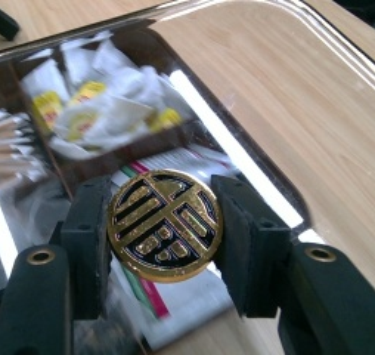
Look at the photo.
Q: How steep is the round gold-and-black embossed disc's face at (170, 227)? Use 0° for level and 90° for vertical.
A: 4°
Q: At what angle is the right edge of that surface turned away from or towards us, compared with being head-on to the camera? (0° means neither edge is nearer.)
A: 3° away
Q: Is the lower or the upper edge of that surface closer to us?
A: Lower
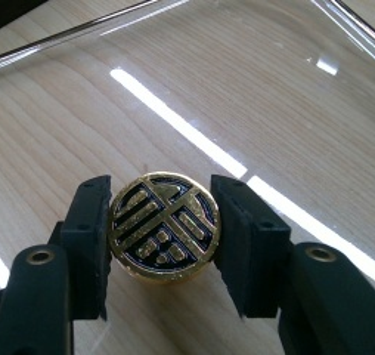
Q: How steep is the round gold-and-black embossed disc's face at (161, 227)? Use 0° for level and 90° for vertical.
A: 2°
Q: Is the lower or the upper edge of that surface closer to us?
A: Lower
